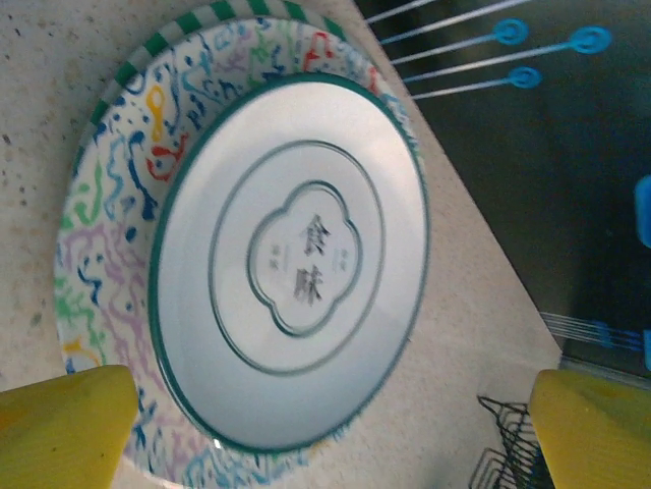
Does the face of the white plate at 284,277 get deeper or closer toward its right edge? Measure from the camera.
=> deeper
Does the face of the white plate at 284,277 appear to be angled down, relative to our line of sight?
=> yes
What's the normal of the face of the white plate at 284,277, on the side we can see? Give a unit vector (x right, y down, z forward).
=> (0.71, 0.16, -0.68)
